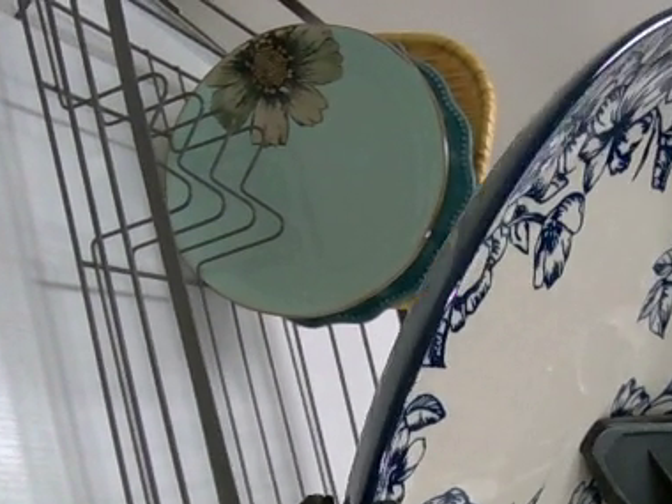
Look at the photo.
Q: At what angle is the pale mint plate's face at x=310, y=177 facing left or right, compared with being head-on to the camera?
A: left by 16°
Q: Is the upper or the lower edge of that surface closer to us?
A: lower
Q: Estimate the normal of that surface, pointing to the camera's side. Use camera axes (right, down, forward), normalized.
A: [-0.22, -0.23, -0.95]
